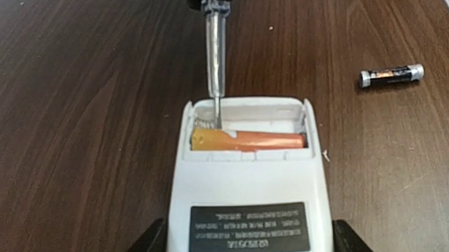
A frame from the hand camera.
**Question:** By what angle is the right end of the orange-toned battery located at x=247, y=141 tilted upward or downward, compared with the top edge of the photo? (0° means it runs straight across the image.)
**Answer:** down by 1°

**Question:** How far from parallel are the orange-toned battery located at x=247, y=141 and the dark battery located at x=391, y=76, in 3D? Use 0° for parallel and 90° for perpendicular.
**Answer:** 8°

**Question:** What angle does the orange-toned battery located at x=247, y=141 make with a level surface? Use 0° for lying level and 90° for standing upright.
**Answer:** 7°

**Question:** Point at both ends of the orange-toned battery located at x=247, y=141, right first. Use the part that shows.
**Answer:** x=304, y=142 and x=191, y=139

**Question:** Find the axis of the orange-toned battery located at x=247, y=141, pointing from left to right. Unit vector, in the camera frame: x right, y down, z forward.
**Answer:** [0.99, 0.03, -0.11]

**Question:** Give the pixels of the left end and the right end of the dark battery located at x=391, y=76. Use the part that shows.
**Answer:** x=359, y=80 and x=424, y=71

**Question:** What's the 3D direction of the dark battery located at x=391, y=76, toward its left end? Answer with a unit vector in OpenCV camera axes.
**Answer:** [-0.98, 0.10, 0.17]

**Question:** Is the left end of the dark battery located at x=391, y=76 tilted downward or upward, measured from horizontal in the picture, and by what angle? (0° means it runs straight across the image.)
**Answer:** down by 8°

